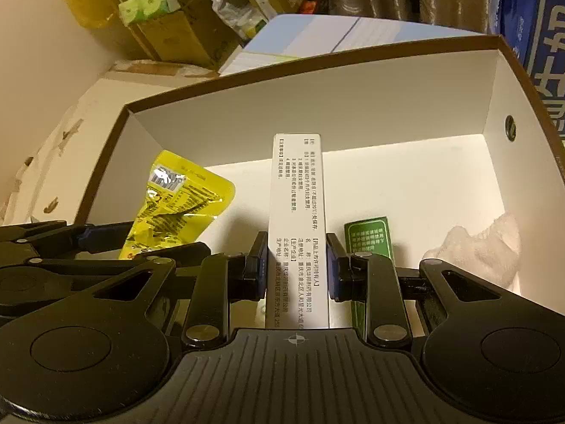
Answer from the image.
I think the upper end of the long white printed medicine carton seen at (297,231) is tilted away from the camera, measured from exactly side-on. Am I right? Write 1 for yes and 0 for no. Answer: 1
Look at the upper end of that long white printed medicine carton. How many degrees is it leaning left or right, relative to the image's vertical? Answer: 2° right
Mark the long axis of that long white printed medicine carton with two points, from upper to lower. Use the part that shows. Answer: (300,133) and (294,329)
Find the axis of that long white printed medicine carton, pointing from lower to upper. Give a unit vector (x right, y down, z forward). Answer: x=0.05, y=-0.91, z=0.41
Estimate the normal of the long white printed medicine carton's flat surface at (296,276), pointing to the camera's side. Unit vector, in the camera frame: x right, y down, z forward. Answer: x=-0.07, y=-0.39, z=-0.92
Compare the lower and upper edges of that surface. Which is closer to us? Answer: Lower
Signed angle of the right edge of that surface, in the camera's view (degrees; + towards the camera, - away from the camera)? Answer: 2
